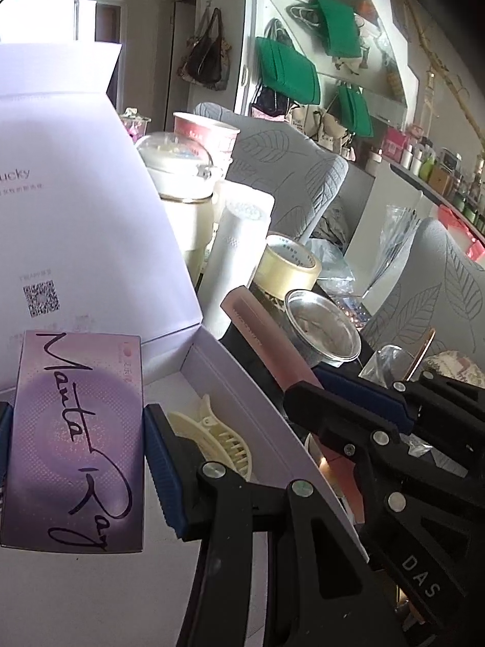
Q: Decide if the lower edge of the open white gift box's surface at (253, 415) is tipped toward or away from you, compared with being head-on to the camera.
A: Away.
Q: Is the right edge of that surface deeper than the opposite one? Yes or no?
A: No.
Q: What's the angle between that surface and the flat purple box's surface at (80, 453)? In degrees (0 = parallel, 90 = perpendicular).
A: 80 deg.
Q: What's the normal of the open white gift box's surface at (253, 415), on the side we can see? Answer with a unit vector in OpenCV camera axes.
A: [-0.58, 0.20, -0.79]
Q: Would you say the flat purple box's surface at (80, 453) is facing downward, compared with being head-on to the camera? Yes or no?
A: No.
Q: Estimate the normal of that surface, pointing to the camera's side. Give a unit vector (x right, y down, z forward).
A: [0.46, -0.54, -0.70]
